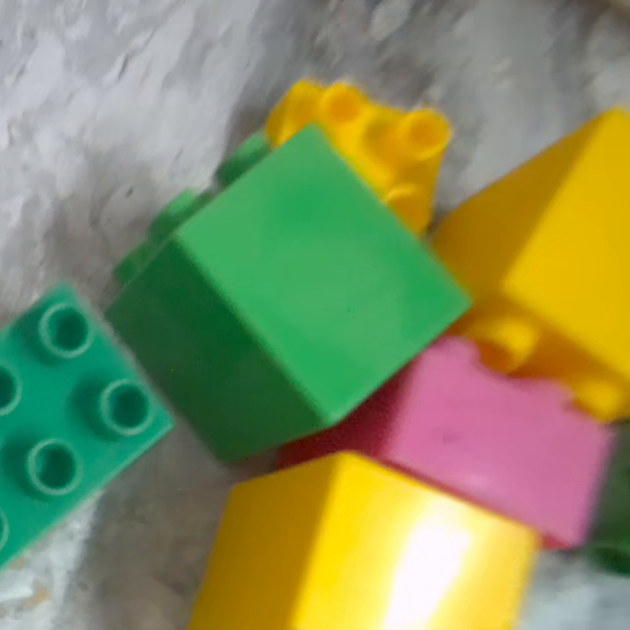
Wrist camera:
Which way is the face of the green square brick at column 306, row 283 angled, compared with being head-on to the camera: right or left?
right
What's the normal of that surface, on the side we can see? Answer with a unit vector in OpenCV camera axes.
x=0.55, y=-0.34, z=-0.76
